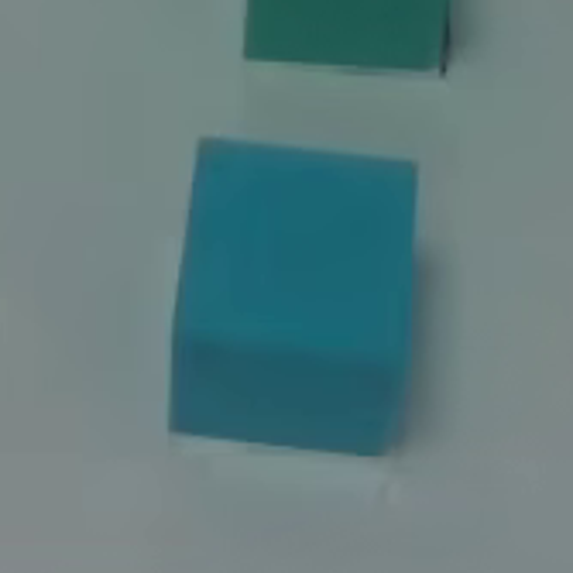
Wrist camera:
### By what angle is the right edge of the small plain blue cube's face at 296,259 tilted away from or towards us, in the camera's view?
4° away from us

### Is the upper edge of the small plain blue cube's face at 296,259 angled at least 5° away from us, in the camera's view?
yes

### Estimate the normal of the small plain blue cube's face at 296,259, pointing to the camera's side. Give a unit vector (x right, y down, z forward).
(0.06, -0.40, -0.91)

